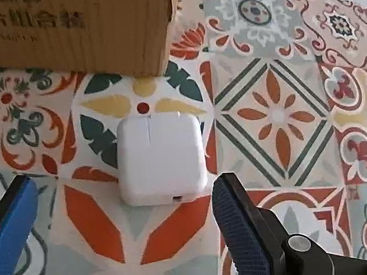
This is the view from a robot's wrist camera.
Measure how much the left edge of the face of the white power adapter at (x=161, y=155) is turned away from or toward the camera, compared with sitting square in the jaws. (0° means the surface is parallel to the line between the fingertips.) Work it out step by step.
Normal (right, down, forward): (0.12, -0.40, -0.91)
Line between the fingertips: (0.98, -0.01, 0.19)
Result: 3° away
